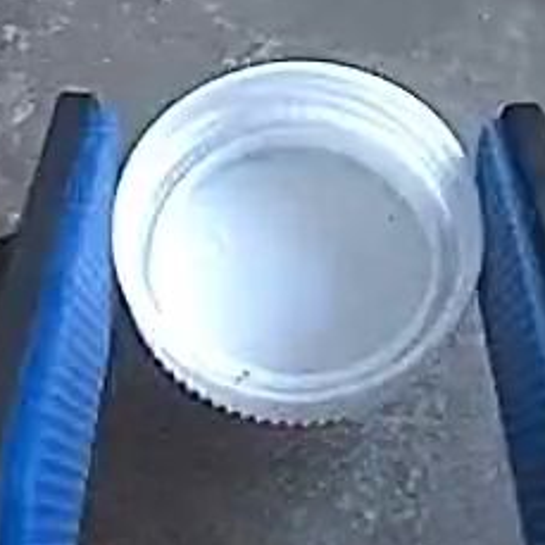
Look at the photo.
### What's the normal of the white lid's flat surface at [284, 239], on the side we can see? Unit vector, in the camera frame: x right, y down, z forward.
(-0.07, -0.27, -0.96)

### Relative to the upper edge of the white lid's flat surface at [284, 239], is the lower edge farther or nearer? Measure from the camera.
Nearer.

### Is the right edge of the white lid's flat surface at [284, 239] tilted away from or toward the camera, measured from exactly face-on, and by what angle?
4 deg toward.

